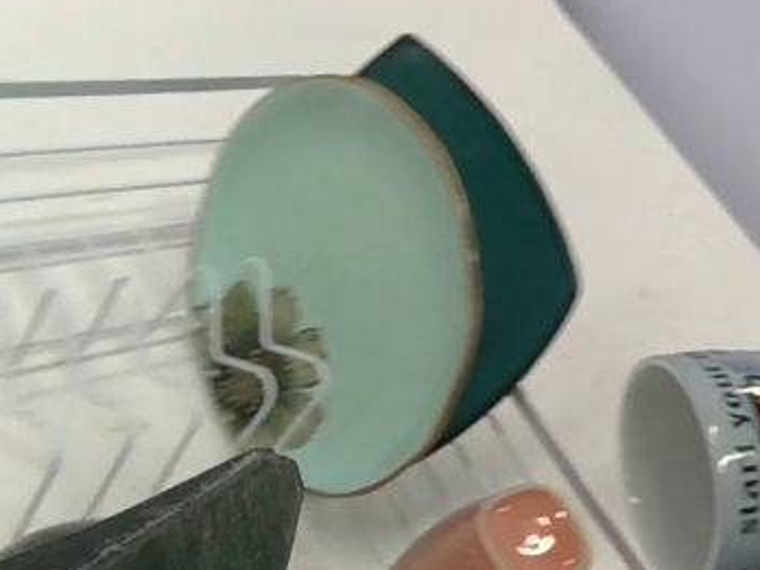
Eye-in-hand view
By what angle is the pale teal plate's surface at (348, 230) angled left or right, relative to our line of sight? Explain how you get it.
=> Normal (right, down, forward): [-0.70, 0.10, -0.71]
Result: 46 degrees left
